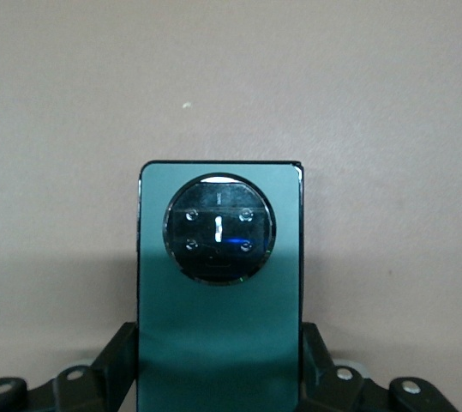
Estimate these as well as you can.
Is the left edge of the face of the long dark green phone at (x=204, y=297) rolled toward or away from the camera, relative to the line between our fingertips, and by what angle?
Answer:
2 degrees away
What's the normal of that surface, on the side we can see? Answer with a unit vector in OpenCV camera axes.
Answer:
[-0.06, -0.02, -1.00]
